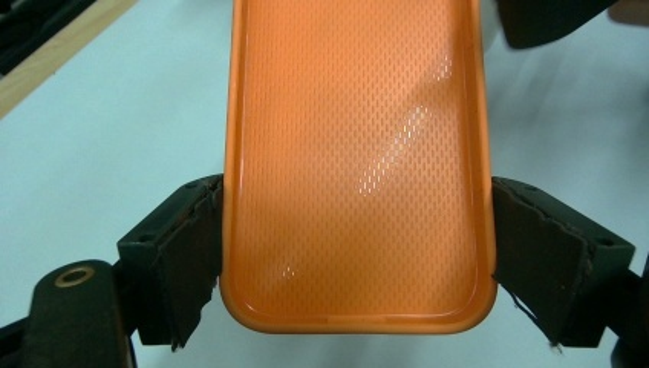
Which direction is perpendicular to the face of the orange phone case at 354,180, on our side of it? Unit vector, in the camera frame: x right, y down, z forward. [-0.01, -0.14, -0.99]
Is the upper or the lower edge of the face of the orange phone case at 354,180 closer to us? The lower edge
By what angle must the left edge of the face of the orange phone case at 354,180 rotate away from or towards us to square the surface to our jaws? Turn it 1° towards us
